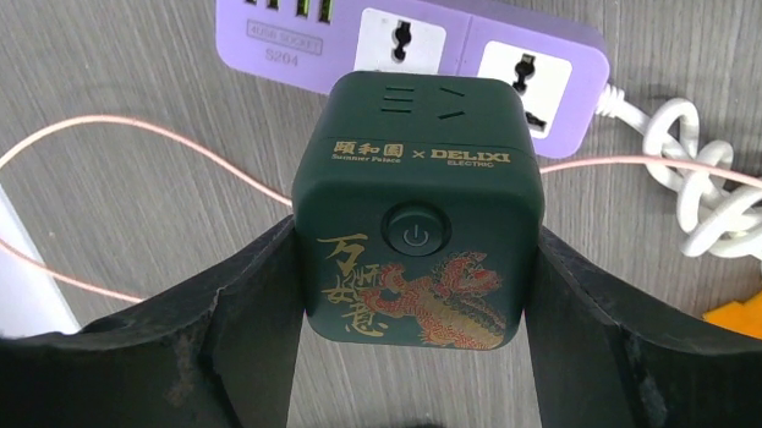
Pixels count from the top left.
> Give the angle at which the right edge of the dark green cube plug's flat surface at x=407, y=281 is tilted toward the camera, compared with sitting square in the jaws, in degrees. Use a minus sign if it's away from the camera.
2
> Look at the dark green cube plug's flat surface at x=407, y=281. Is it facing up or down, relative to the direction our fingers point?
up
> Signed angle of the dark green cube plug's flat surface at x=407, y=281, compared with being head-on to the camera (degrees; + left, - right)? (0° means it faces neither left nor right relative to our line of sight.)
5
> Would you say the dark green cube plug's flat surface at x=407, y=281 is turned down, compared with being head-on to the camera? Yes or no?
yes
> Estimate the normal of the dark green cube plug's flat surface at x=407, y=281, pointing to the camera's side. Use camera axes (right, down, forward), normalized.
[-0.11, 0.59, -0.80]
